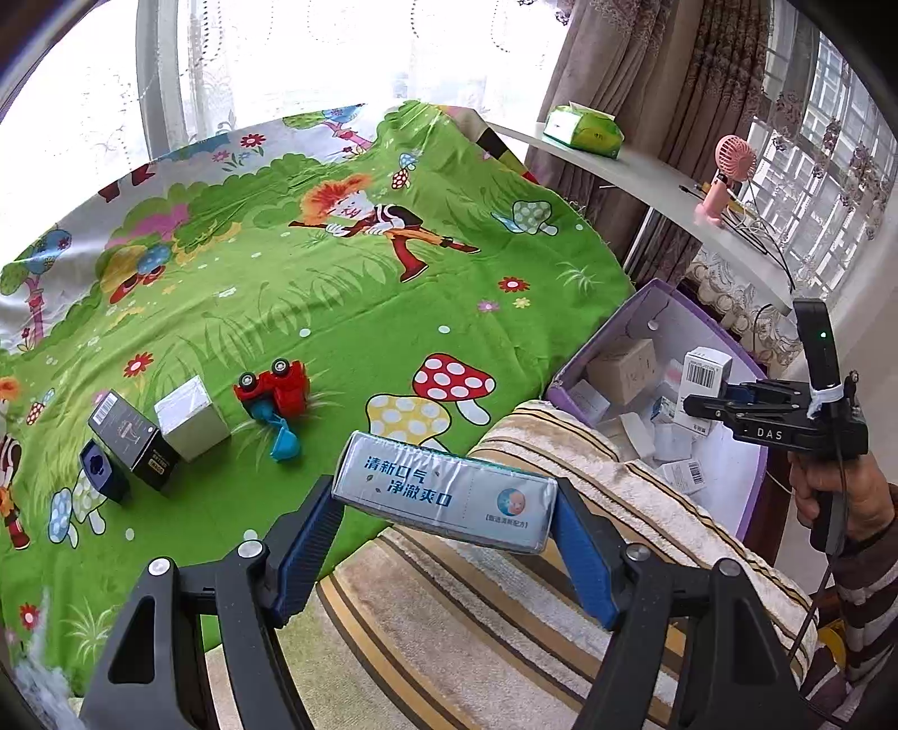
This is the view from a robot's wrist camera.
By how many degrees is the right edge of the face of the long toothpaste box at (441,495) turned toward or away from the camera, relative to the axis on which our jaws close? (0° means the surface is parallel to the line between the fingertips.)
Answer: Toward by 2°.
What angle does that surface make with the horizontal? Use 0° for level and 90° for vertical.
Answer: 14°.
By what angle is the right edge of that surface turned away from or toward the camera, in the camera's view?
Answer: Toward by 1°.
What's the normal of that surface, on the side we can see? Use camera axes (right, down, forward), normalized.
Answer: (0.00, -0.45, -0.89)
